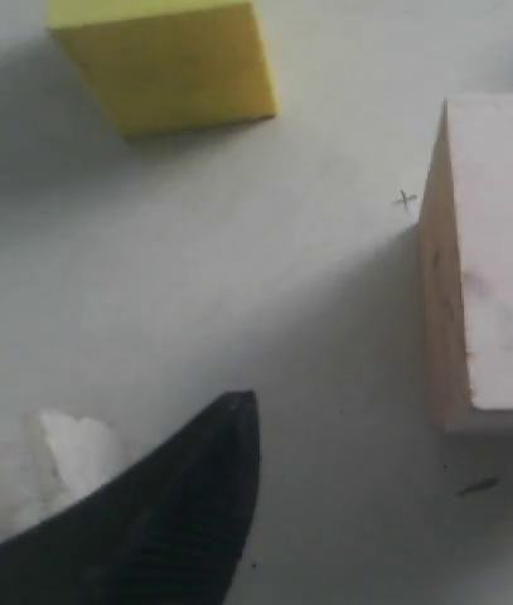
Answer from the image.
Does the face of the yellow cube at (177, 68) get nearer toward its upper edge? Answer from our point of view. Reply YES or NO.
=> YES
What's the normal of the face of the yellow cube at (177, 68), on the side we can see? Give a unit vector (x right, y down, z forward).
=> x=0.17, y=0.94, z=-0.31
